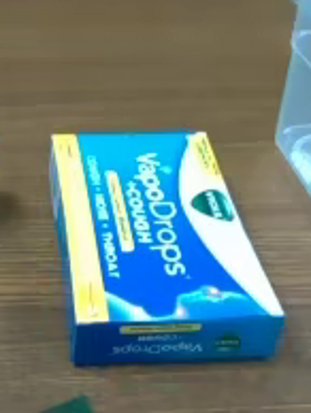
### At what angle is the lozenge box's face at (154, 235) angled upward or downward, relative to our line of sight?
43 degrees upward

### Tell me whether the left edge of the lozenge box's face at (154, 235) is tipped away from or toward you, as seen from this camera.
toward me

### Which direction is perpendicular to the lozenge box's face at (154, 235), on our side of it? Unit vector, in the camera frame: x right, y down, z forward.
x=0.13, y=-0.70, z=-0.70

